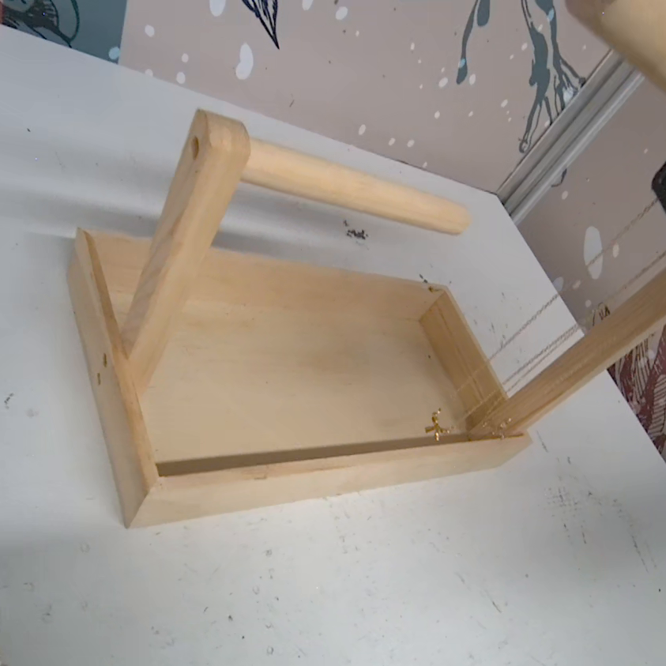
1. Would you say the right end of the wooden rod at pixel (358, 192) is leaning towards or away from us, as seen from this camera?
away from us
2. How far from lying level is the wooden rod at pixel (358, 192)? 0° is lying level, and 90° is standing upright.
1°
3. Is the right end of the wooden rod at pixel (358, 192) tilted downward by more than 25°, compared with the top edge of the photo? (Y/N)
N
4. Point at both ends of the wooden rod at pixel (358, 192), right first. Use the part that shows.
(468, 226) and (244, 158)
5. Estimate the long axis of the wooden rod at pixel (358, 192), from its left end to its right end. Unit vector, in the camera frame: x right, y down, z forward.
x=0.77, y=0.06, z=0.64
